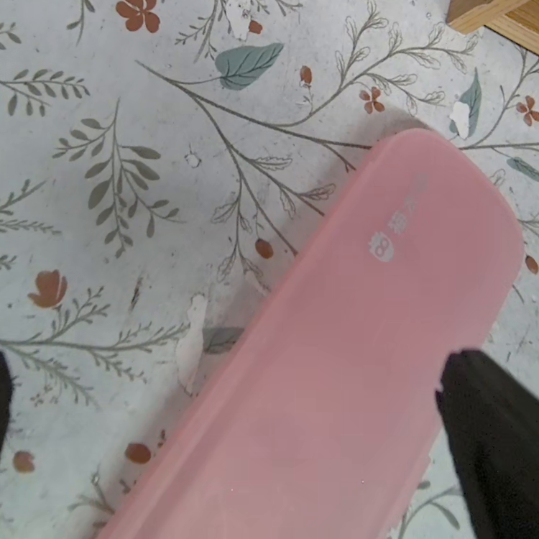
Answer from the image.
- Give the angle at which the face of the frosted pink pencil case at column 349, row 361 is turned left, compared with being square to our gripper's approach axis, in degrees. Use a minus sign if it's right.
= -19
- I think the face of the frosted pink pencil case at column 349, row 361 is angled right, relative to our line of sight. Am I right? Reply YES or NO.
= YES
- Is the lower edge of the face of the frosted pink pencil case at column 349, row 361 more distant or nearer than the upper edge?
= more distant
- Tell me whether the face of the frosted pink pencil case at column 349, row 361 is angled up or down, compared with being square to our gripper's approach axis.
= up
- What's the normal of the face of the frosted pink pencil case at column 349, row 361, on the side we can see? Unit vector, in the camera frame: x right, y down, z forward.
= [0.33, 0.15, -0.93]
